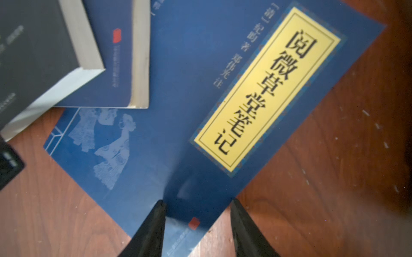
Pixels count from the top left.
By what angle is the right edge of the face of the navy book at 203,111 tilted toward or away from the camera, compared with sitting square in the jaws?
7° toward the camera
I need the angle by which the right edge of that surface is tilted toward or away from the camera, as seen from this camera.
6° toward the camera
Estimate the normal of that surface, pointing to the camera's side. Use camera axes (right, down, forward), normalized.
(-0.10, 0.07, -0.99)
